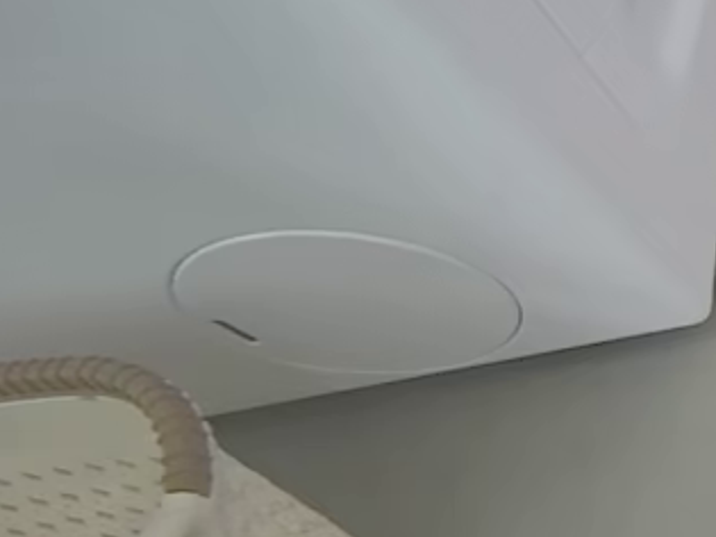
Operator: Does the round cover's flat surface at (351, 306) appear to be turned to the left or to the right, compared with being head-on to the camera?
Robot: Left
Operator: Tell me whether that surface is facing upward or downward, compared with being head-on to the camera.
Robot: Down
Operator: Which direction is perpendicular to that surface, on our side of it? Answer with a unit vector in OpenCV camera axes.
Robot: x=-0.18, y=0.86, z=-0.48
